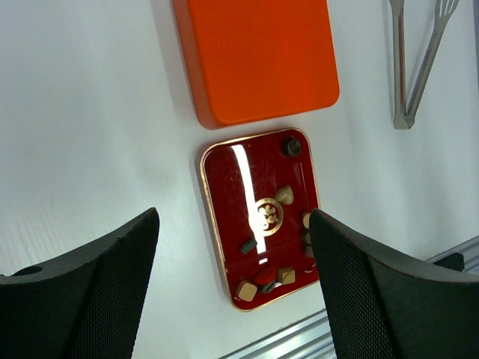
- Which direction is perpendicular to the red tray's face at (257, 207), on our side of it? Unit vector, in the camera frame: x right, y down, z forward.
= (0.37, 0.06, -0.93)
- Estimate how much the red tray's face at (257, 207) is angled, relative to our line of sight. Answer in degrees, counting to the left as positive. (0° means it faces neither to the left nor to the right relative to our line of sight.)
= -26
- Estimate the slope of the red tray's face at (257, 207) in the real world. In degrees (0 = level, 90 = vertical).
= 0°
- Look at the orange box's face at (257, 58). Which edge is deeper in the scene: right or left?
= the right edge
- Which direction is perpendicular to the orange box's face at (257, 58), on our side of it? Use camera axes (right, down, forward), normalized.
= (0.37, 0.06, -0.93)
